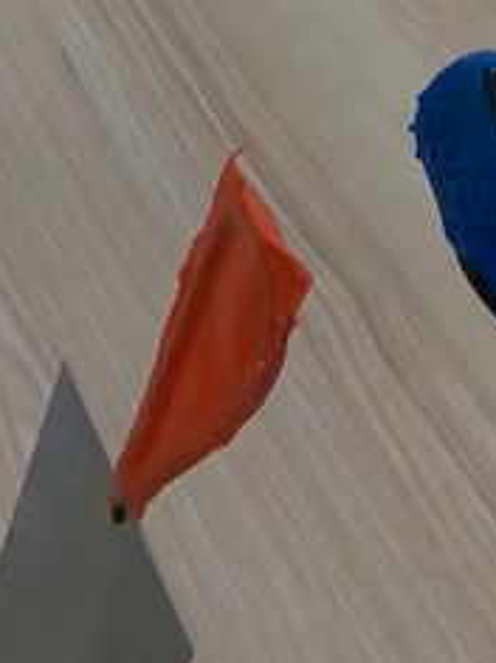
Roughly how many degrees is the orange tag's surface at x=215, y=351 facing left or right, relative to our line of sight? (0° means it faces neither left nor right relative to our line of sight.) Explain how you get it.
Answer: Normal (right, down, forward): x=-0.79, y=0.14, z=-0.60
Result: 55° left.
